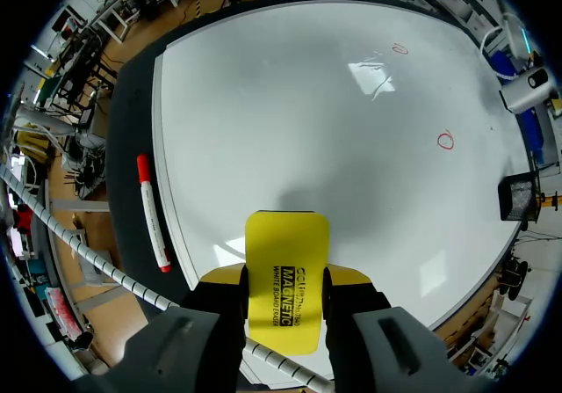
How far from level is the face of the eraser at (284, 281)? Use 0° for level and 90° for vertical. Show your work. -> Normal (right, down, forward): (-0.03, -0.09, -1.00)
Up: (-0.06, -0.04, -1.00)
Result: 3°.
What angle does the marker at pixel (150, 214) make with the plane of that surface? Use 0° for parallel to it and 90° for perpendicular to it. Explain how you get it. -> Ends: upper (143, 154); lower (167, 272)
Axis, lower to upper (right, down, forward): (-0.30, -0.95, 0.07)
Other normal: (-0.03, -0.09, -1.00)
Result: 2°.
